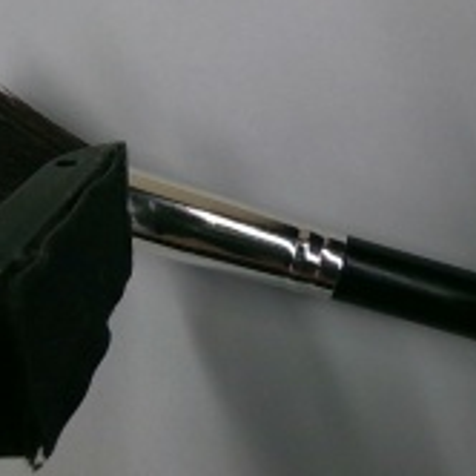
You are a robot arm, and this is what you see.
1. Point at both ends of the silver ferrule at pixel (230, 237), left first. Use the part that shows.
(120, 200) and (340, 273)
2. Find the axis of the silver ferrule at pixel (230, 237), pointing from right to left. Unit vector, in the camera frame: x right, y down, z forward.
(-0.95, -0.32, 0.06)
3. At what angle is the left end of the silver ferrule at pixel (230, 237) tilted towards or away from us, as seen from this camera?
Away by 4°.
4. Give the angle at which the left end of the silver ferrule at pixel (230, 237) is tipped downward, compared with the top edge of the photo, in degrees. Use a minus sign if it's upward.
-18
